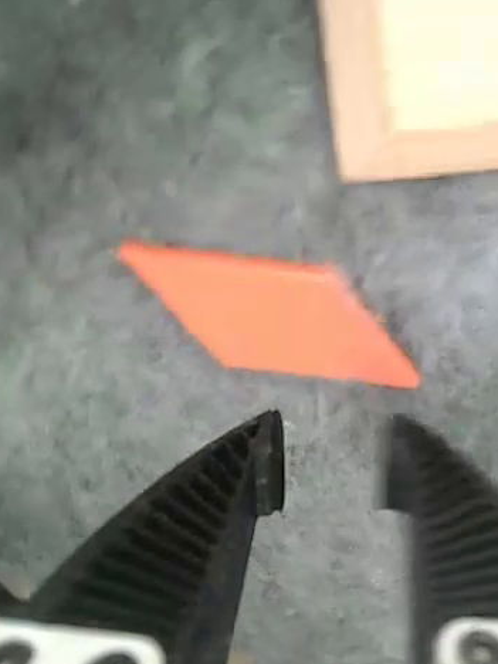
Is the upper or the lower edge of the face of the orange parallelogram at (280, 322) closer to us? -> Upper.
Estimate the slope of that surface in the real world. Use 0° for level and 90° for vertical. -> 5 degrees.
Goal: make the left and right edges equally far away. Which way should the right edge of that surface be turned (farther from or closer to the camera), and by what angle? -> Turn it 5 degrees farther from the camera.
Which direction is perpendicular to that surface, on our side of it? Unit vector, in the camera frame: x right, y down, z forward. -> [-0.12, 0.44, -0.89]
